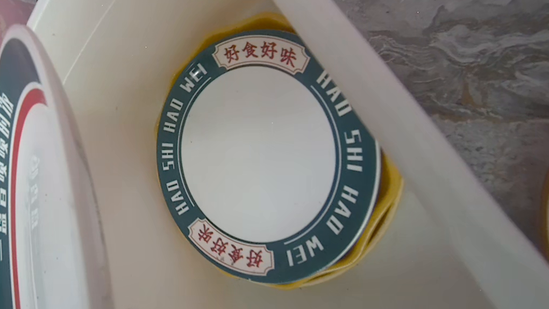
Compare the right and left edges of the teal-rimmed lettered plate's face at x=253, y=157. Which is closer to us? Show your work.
Normal (right, down, forward): x=-0.42, y=0.04, z=-0.90
Result: right
